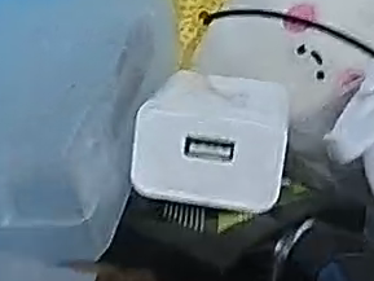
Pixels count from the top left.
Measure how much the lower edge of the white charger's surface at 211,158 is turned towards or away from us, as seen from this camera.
Away from us by 4 degrees

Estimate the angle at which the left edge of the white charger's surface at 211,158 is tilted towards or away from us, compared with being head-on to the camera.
Away from us by 5 degrees

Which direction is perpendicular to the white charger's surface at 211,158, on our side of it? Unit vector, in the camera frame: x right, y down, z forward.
x=-0.12, y=0.05, z=-0.99

